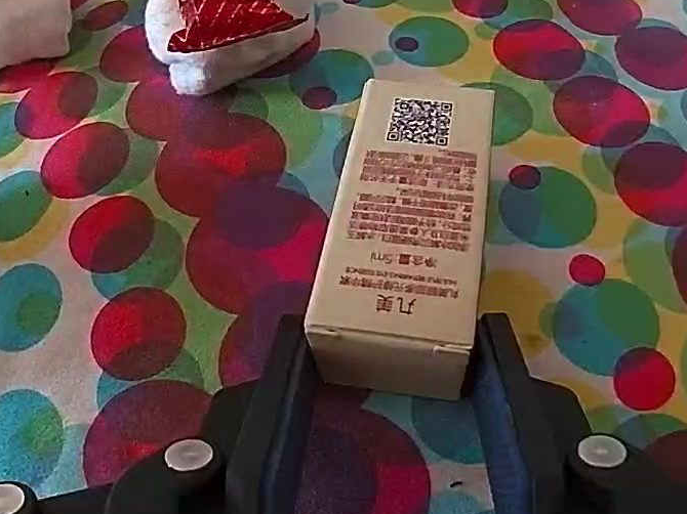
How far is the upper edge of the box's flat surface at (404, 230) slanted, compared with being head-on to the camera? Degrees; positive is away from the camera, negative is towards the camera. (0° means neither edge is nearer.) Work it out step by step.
Normal (right, down, forward): (-0.06, -0.48, -0.88)
Result: 31
